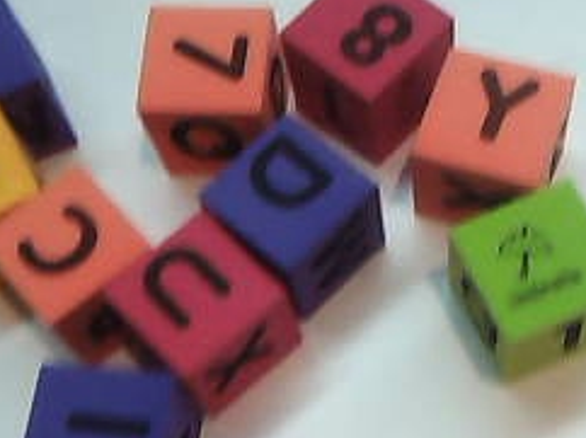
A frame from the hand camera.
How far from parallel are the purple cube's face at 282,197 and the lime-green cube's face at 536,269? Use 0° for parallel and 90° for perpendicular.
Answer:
1°.
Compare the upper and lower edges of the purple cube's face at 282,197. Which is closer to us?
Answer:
Lower.
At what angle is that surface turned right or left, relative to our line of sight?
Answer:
9° left.
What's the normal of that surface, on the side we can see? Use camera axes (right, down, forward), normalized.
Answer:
x=-0.13, y=-0.45, z=-0.88
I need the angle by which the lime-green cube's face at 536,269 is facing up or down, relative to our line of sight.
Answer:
24° up.
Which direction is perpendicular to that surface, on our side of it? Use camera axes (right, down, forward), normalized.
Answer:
x=-0.13, y=-0.44, z=-0.89
